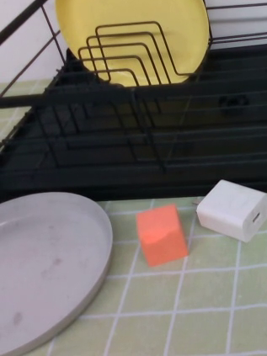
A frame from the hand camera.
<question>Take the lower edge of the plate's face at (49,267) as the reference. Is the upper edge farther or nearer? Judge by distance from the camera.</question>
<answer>Farther.</answer>
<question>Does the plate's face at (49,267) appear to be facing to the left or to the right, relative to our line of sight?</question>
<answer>To the left.</answer>
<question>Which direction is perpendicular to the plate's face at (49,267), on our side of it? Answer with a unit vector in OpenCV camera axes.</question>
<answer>[-0.27, -0.73, -0.63]</answer>
